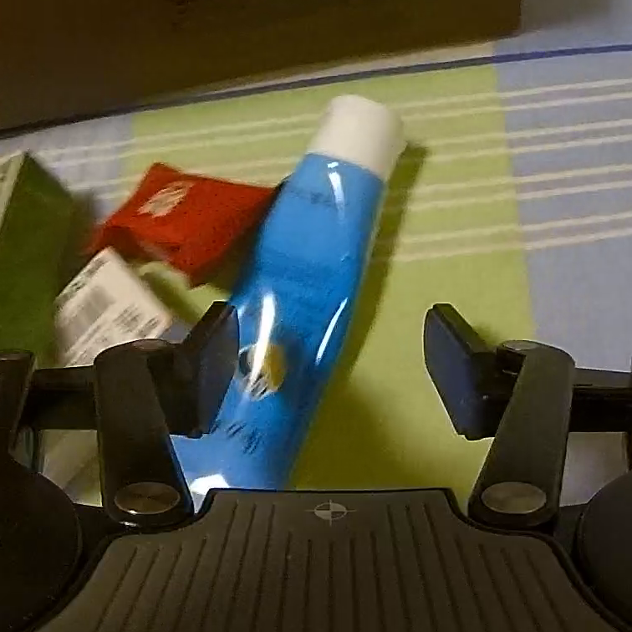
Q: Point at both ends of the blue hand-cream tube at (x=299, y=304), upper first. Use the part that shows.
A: (x=362, y=97) and (x=237, y=508)
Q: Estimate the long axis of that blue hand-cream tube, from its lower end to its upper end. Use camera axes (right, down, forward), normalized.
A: x=0.29, y=-0.96, z=-0.01
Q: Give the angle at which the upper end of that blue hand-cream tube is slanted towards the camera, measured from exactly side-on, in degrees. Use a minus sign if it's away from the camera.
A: 0
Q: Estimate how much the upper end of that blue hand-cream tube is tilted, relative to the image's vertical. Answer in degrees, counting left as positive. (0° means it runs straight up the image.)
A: -17
